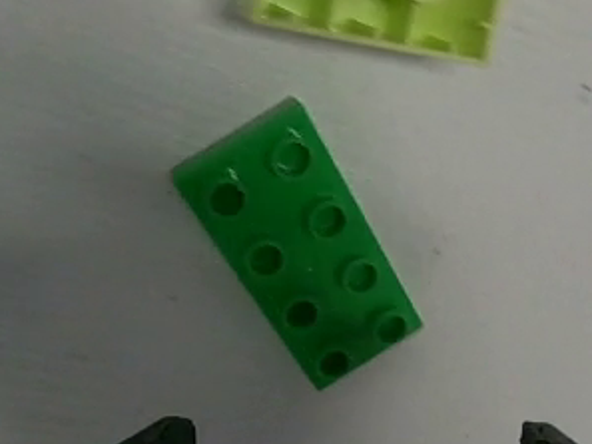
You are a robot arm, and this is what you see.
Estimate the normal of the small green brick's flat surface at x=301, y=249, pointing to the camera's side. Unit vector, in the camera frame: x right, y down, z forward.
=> x=0.22, y=0.30, z=-0.93
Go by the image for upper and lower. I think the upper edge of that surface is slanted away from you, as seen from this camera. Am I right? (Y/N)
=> N
